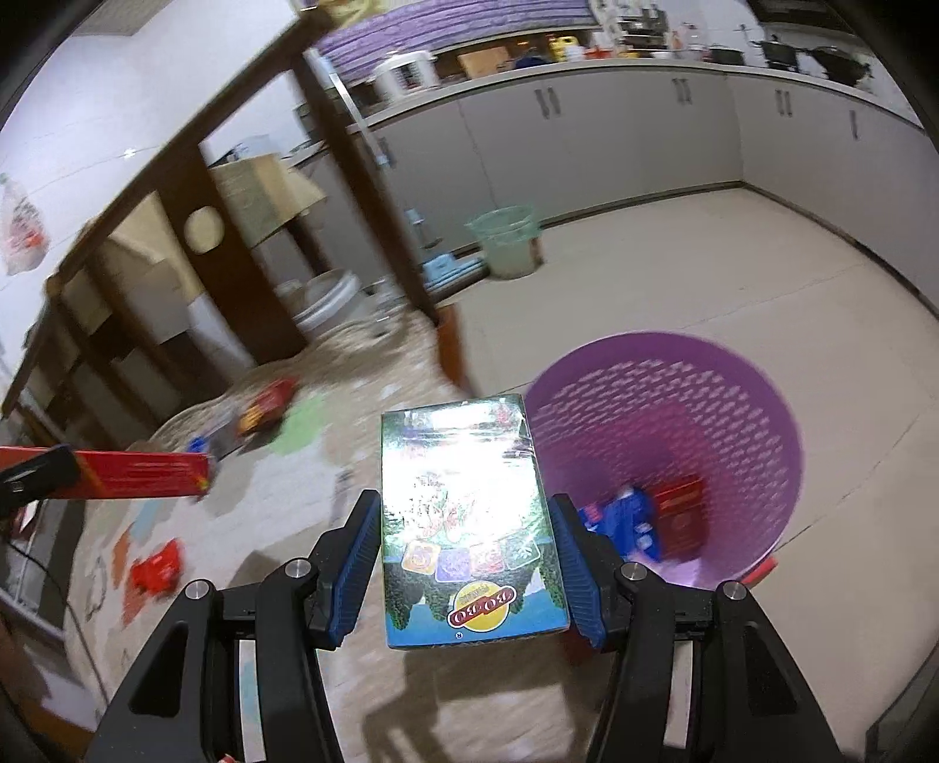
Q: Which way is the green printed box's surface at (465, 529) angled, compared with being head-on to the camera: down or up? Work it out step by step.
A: Normal (right, down, forward): (-0.07, -0.62, -0.78)
Result: up
